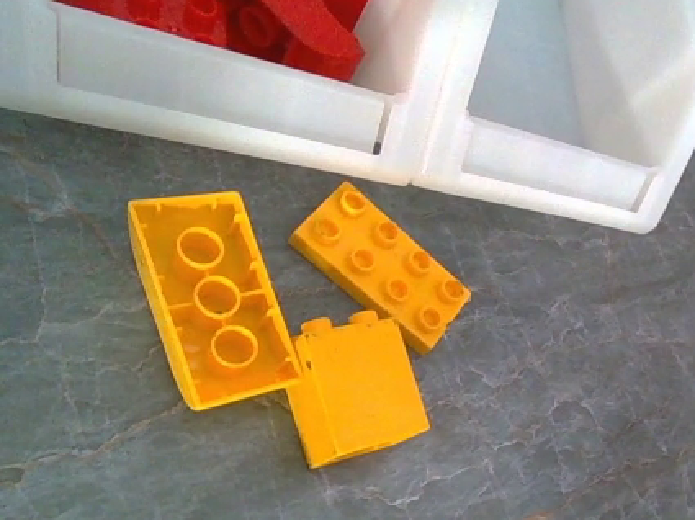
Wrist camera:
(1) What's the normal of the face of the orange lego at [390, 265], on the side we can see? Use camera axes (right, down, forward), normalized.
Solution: x=0.31, y=-0.39, z=-0.86
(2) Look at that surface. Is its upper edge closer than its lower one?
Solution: no
